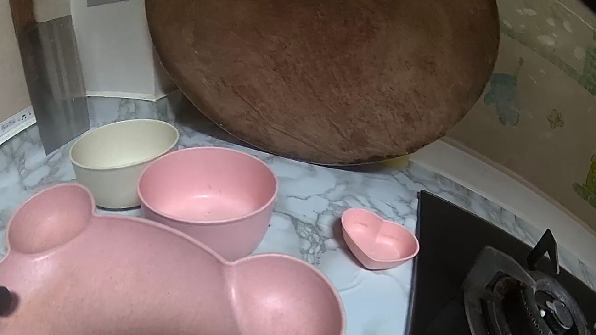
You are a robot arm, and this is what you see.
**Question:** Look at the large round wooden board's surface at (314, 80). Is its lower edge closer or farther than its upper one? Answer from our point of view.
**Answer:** farther

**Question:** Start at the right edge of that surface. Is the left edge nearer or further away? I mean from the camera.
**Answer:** further away

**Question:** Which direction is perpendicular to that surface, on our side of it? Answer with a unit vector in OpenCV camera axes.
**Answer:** x=-0.19, y=0.49, z=-0.85

